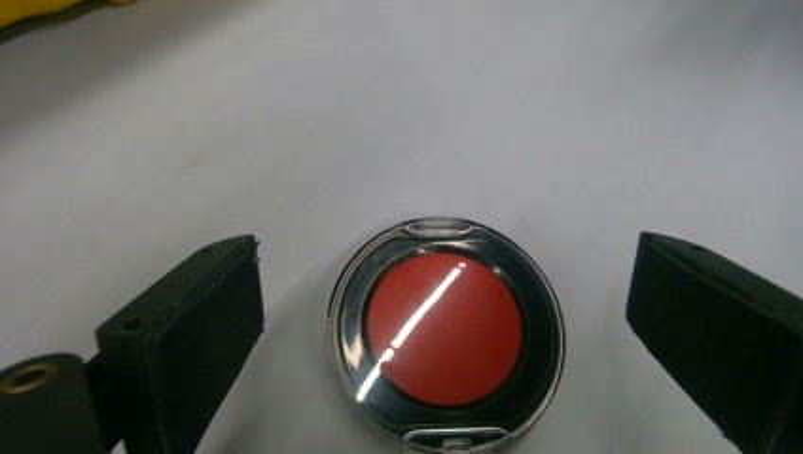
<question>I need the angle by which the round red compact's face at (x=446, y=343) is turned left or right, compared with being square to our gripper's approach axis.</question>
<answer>4 deg right</answer>
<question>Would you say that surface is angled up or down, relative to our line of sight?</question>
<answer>up</answer>
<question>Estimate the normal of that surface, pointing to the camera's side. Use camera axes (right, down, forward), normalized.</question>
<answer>(0.05, -0.47, -0.88)</answer>
